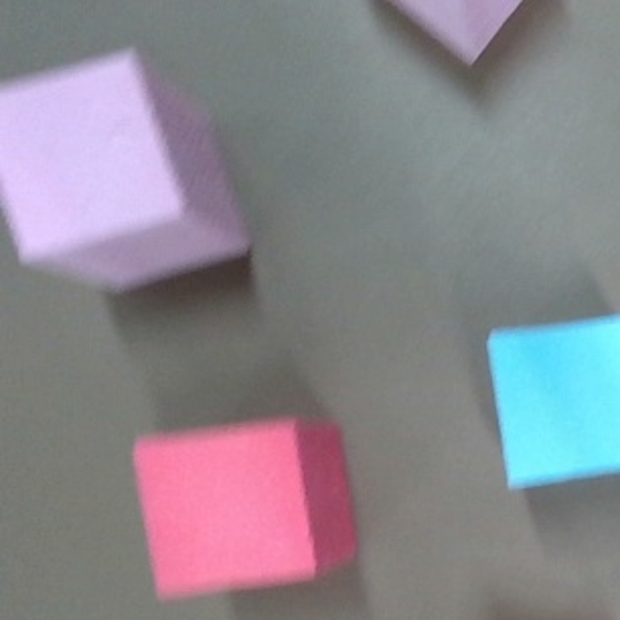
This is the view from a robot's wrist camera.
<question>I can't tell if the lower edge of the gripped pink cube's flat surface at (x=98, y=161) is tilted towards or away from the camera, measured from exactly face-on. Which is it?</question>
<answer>Towards.</answer>
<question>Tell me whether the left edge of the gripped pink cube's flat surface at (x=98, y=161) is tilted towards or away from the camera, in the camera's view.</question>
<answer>Away.</answer>
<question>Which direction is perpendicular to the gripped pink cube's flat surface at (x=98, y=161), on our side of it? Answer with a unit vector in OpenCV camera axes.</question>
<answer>[-0.30, -0.16, -0.94]</answer>
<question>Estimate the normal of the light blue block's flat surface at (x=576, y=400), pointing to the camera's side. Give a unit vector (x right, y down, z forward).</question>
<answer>[-0.32, -0.14, -0.94]</answer>
